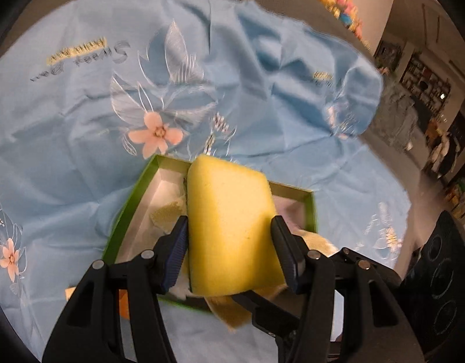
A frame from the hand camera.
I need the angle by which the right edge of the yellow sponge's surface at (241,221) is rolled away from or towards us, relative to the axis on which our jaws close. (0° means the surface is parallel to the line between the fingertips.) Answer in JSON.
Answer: {"direction": "away", "degrees": 28}
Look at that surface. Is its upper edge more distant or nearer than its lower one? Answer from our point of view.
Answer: more distant
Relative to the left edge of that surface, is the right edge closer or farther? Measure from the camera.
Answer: farther
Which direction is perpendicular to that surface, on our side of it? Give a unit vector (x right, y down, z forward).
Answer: (0.48, -0.39, -0.78)
